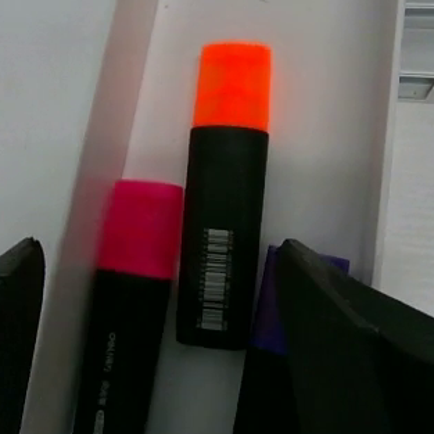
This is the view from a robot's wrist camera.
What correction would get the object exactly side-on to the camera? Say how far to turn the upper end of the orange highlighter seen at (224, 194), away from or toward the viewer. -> turn it toward the viewer by 6 degrees
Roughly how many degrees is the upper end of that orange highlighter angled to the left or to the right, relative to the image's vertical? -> right by 6 degrees
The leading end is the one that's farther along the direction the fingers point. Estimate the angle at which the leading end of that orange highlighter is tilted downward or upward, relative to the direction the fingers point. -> up by 34 degrees
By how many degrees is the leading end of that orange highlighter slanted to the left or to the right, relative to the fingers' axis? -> right by 8 degrees
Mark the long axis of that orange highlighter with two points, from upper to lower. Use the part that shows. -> (240, 42) and (208, 347)
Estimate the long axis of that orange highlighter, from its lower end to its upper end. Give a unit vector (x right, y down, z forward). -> x=0.11, y=-0.99, z=0.06
